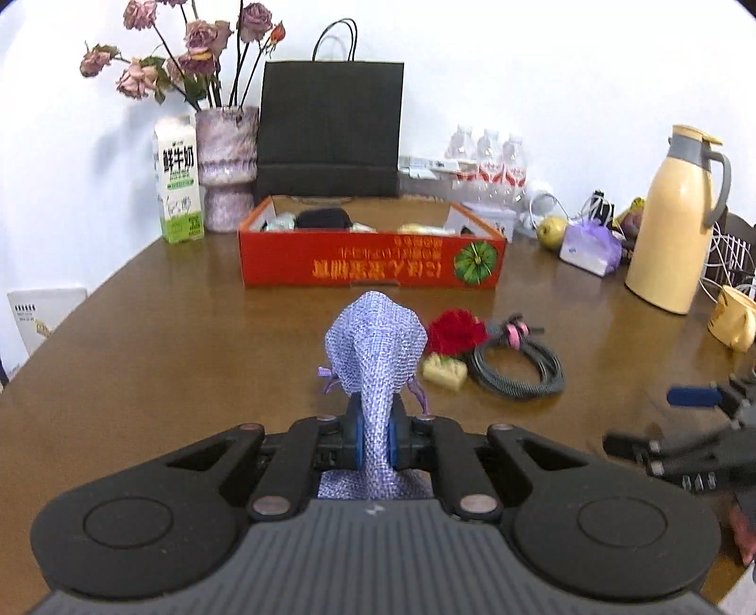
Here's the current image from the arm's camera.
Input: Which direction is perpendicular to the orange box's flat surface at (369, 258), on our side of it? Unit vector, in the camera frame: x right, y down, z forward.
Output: (0.12, 0.50, -0.86)
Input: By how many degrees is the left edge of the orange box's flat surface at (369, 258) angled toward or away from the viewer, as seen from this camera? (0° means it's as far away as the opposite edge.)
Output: toward by 6 deg
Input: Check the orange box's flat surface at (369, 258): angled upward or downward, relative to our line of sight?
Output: down
